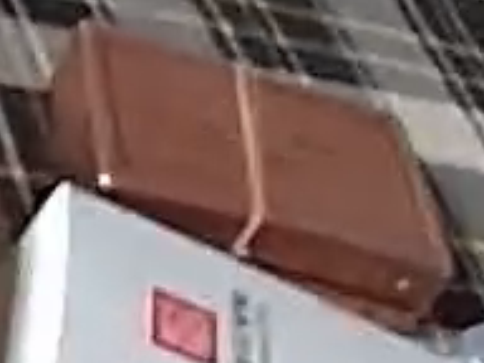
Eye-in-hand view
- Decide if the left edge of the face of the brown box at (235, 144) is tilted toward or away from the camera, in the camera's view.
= Toward the camera
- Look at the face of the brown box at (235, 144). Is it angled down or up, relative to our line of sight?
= Up
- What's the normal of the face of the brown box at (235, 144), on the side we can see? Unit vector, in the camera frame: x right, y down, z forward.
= [0.46, -0.67, -0.58]
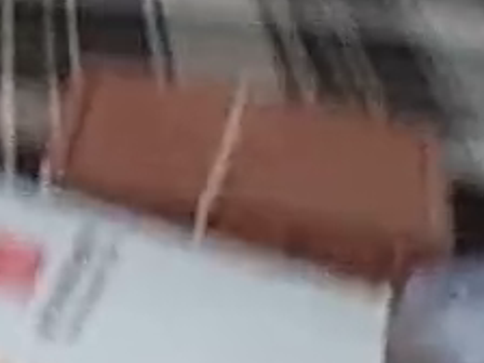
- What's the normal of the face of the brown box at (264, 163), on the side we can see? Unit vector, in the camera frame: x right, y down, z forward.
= [0.16, -0.80, -0.58]
